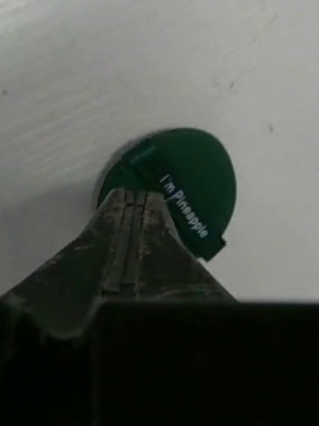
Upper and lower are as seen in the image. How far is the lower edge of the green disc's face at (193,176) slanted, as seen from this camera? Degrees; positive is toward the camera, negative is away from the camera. -7
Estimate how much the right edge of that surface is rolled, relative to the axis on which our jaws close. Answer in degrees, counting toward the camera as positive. -24
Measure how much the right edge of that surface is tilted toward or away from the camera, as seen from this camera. 27 degrees away.
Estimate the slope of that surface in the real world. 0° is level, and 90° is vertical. 6 degrees.
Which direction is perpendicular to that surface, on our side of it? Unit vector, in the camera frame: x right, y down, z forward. (0.40, 0.16, -0.90)
